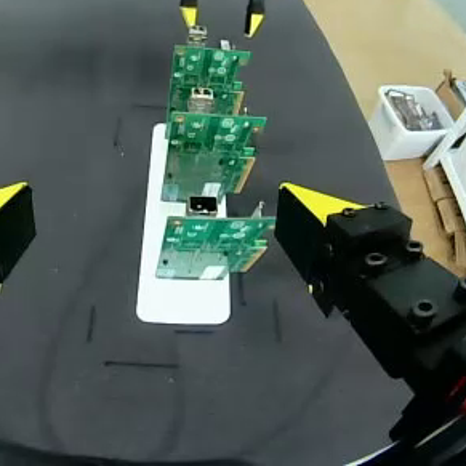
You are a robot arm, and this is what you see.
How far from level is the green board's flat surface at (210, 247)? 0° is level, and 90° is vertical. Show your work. Normal (right, down, forward): (0.09, 0.91, -0.41)
Up: (0.22, -0.41, -0.89)
Result: 89 degrees
